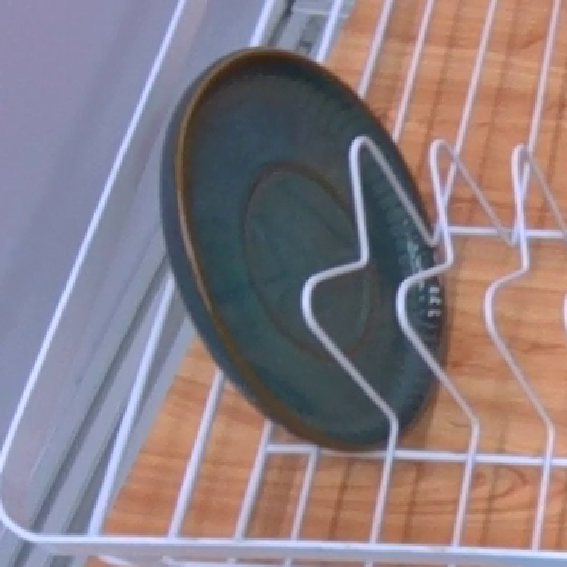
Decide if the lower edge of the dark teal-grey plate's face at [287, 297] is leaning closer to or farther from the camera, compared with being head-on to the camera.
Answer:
closer
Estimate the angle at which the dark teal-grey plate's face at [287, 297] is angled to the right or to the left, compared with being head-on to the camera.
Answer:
right by 46 degrees
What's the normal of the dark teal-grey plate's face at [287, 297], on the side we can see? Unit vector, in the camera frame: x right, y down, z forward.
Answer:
x=0.70, y=-0.25, z=-0.67
